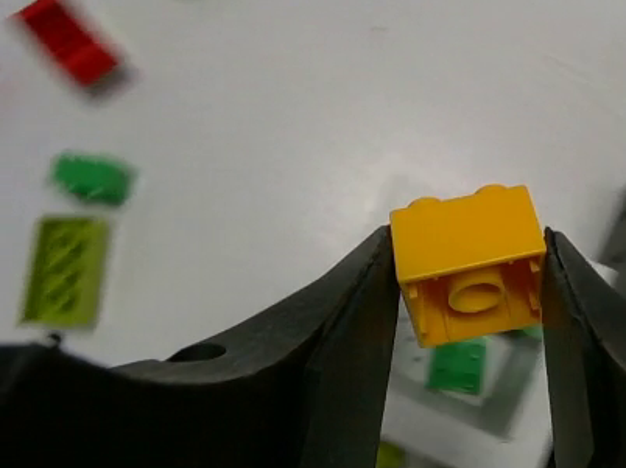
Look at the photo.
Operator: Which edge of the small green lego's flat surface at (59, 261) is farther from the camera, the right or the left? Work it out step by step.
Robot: Normal (right, down, forward): x=-0.22, y=-0.17, z=-0.96
Result: The left edge.
